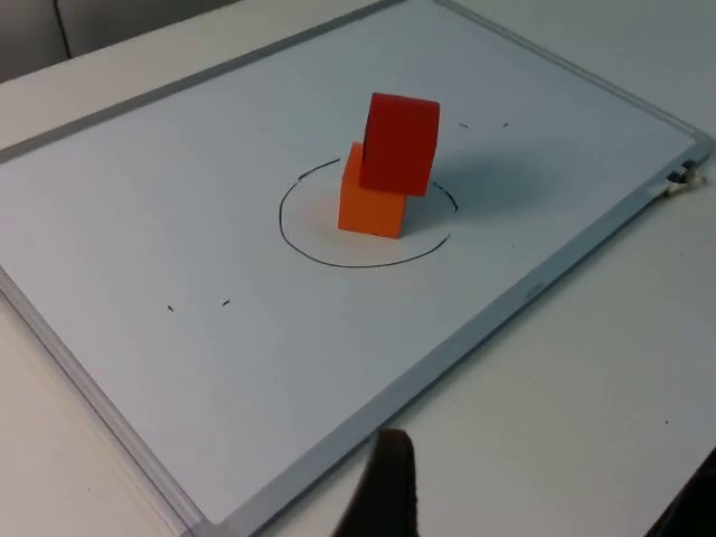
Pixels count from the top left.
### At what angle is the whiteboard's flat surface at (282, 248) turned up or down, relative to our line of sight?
44 degrees up.

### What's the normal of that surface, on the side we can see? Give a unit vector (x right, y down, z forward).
x=0.06, y=-0.67, z=-0.74

